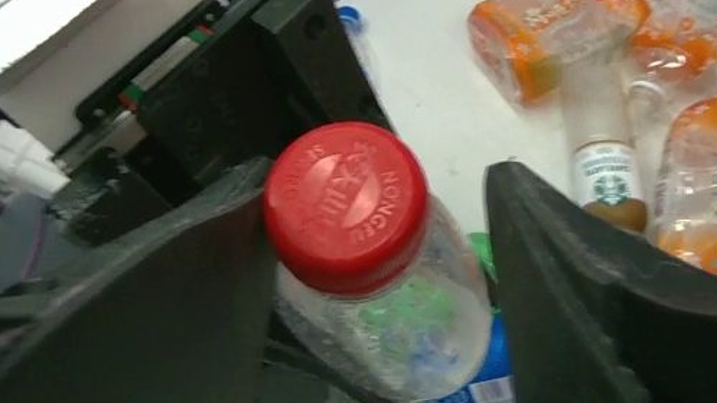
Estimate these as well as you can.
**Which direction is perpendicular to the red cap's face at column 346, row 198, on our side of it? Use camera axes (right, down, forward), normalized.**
[-0.21, -0.34, -0.92]

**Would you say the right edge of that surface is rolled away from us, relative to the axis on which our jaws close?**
no

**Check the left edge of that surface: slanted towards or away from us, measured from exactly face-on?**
away

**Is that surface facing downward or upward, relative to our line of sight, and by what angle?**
21° up

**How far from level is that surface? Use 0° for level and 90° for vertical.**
11°

